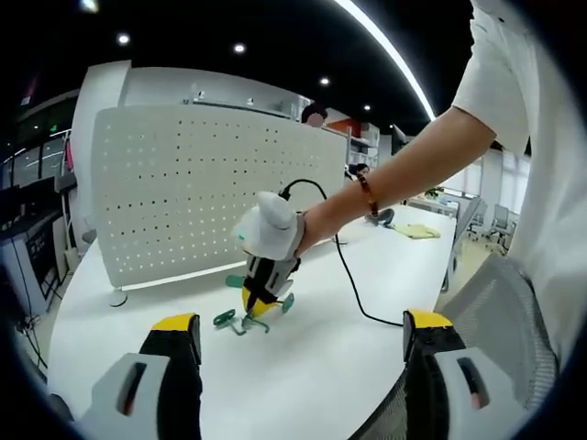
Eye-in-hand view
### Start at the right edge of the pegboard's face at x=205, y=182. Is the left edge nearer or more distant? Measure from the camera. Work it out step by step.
Normal (right, down, forward): (0.64, 0.24, -0.73)
Result: nearer

